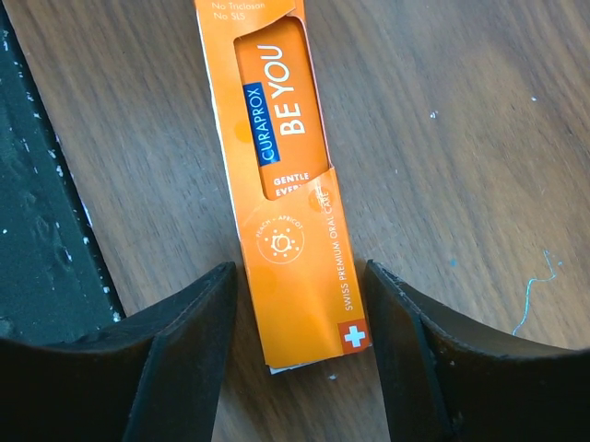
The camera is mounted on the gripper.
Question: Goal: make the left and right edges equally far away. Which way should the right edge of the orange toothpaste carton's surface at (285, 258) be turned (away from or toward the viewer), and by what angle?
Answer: turn it away from the viewer by 3°

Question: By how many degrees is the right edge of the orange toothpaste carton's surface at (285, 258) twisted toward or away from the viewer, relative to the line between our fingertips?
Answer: 0°

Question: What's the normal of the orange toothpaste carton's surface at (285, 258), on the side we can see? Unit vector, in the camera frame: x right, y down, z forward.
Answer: [-0.02, -0.13, -0.99]

